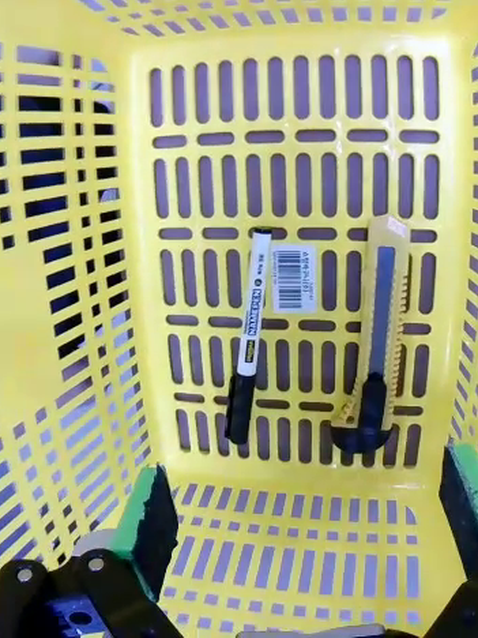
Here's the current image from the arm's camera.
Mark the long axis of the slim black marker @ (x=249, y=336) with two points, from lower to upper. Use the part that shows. (x=235, y=443) and (x=264, y=229)
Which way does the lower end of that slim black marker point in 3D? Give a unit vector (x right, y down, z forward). [-0.12, 0.93, 0.33]
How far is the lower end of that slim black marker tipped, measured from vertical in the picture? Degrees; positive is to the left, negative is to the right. 8
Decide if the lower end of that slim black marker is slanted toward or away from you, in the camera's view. Away from me
